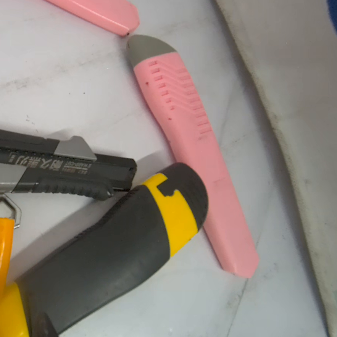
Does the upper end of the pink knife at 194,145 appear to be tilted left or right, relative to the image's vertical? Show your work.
Ends: upper 142,28; lower 253,276
Result: left
